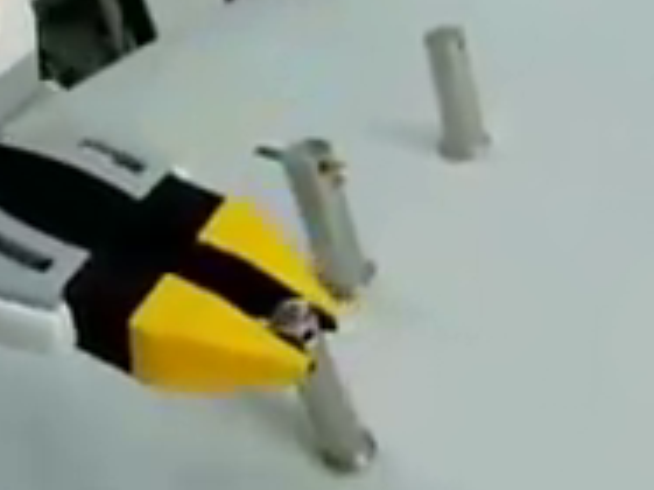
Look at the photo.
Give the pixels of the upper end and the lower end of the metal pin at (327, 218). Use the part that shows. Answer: (304, 139) and (351, 296)
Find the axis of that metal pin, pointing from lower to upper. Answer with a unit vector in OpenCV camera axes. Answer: [-0.25, -0.80, -0.55]
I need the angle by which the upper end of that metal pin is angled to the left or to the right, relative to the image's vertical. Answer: Left by 17°.
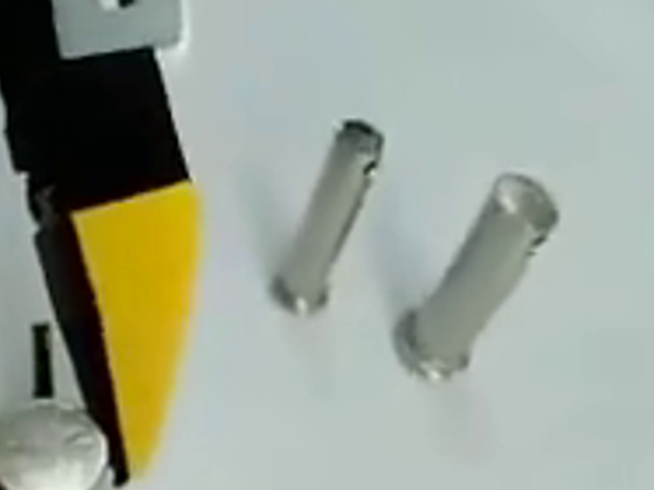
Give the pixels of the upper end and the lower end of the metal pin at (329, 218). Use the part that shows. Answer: (366, 124) and (289, 310)
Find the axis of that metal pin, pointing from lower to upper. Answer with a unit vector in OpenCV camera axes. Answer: [0.30, -0.66, -0.68]
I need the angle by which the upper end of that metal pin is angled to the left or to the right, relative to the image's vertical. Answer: Right by 23°.
